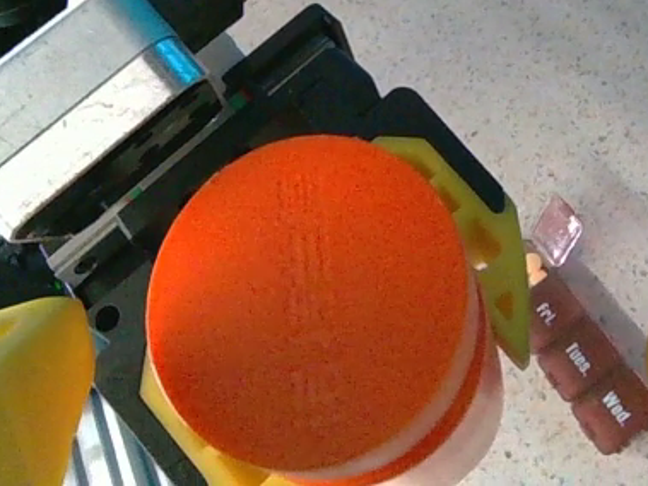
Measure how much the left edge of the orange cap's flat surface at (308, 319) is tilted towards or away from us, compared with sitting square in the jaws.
7 degrees away
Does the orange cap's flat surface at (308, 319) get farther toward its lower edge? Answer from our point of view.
no
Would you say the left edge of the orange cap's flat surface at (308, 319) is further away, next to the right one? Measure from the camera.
yes
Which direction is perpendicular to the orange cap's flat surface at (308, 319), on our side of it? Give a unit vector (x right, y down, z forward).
(-0.19, -0.27, -0.94)
